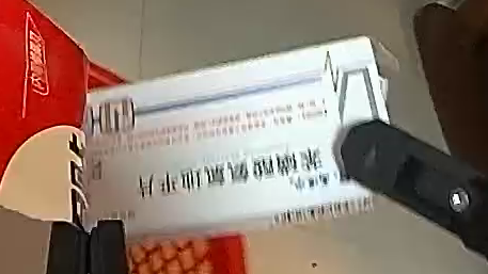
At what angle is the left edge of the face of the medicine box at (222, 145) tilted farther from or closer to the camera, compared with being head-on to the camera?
14° farther

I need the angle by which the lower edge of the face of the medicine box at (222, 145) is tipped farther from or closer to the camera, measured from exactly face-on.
3° closer

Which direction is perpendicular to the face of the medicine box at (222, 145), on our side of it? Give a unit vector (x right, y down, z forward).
[-0.21, -0.06, -0.98]

